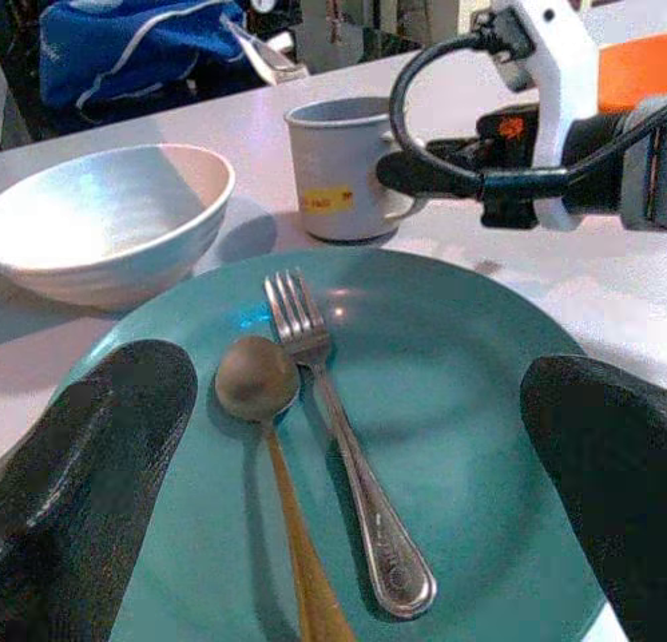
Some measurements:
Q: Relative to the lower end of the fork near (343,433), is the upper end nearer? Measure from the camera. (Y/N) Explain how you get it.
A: Ends: upper (278,272); lower (417,616)
Axis, lower to upper (right, down, forward): x=-0.30, y=-0.61, z=0.73
Result: N
